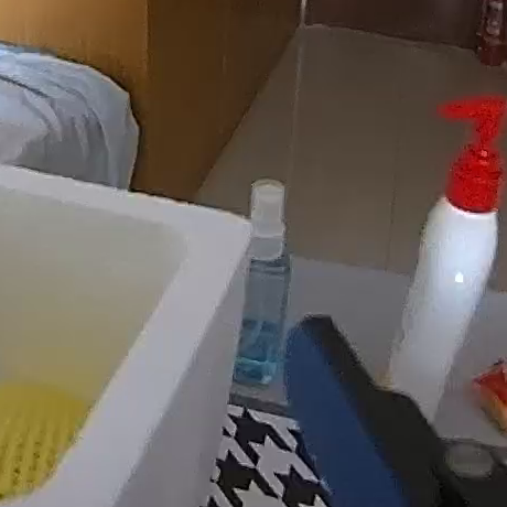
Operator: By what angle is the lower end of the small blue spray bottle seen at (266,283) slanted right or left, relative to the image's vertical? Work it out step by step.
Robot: Ends: lower (259,388); upper (270,179)
Result: 3° left
